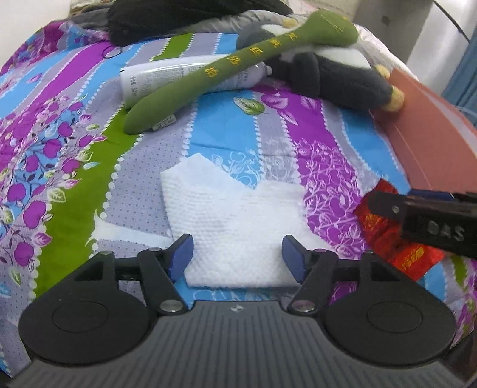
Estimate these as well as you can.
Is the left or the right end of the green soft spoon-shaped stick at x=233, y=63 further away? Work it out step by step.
Ends: right x=352, y=21; left x=123, y=130
Axis, left to right (right, down, forward): x=0.78, y=-0.60, z=0.18
Result: right
